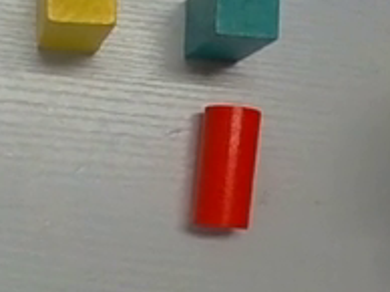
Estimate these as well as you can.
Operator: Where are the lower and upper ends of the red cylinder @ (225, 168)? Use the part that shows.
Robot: (220, 230) and (230, 104)
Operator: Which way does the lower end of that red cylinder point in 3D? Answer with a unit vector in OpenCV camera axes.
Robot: x=-0.08, y=0.99, z=-0.08
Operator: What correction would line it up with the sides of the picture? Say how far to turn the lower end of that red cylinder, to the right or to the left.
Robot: turn it 5° to the right
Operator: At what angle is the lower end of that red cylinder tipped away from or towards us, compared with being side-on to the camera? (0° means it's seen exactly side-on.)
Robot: 3° towards us
